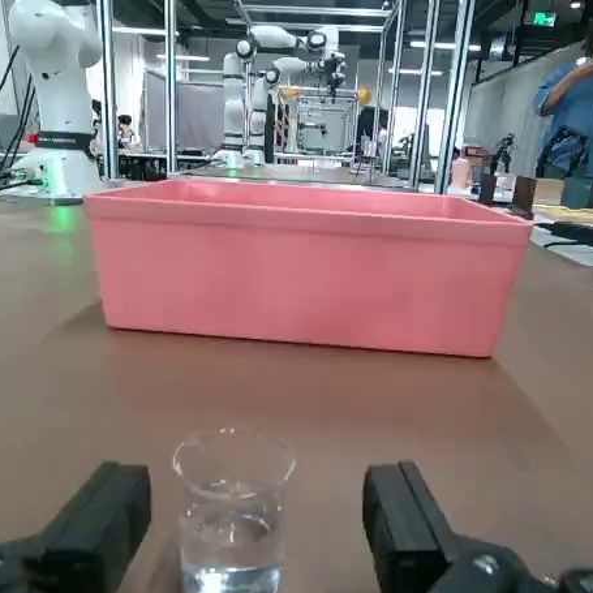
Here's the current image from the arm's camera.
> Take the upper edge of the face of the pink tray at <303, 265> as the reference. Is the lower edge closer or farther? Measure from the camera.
Farther
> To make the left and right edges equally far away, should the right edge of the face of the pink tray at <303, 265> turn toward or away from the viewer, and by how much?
Turn it away from the viewer by 4°
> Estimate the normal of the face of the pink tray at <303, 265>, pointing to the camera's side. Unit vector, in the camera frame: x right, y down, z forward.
(-0.07, 0.36, -0.93)
